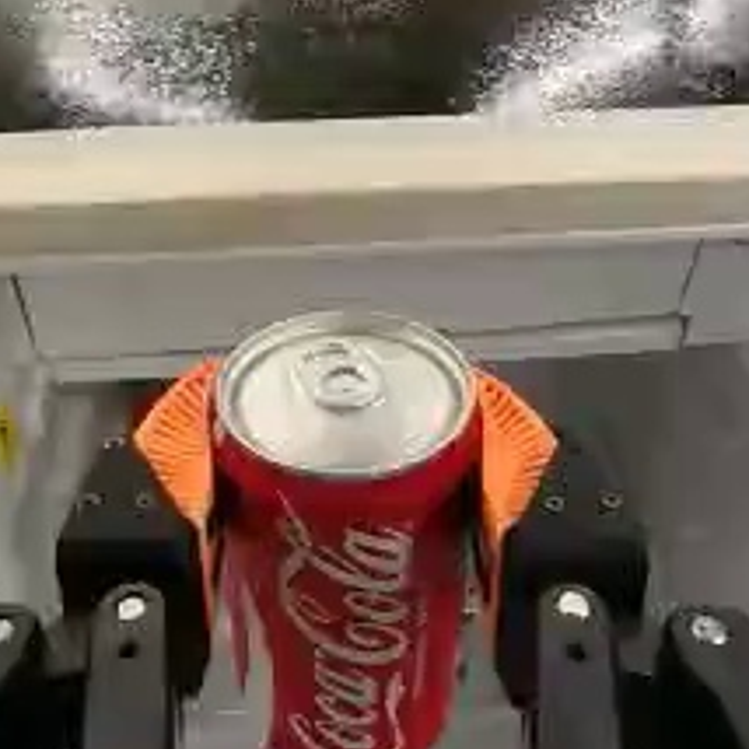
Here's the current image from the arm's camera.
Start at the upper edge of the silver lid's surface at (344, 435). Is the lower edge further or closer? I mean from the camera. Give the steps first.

Normal (right, down, forward): [0.01, -0.72, -0.70]
Result: Closer

